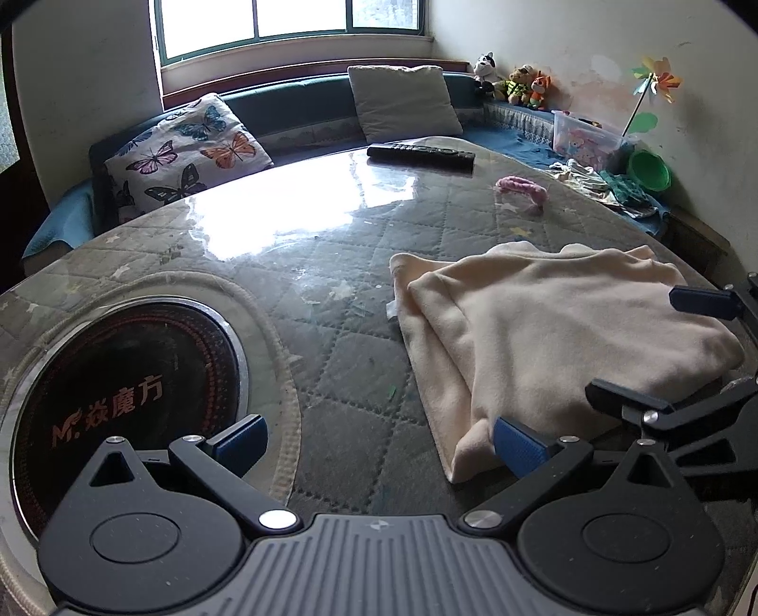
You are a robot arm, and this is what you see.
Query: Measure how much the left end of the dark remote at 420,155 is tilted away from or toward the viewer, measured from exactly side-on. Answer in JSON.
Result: {"direction": "away", "degrees": 10}
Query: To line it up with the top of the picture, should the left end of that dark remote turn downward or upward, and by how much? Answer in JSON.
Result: {"turn": "down", "degrees": 6}
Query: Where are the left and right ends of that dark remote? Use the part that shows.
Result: 367,151 and 474,162
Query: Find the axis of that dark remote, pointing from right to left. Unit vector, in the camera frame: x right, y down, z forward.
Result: [-0.96, -0.18, 0.23]
